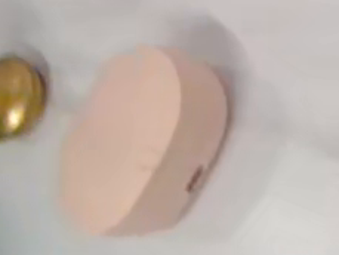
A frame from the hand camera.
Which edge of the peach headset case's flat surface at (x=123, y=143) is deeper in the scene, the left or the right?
the left edge
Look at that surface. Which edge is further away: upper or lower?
the upper edge
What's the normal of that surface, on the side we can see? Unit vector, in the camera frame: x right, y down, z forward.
(-0.65, -0.17, -0.74)
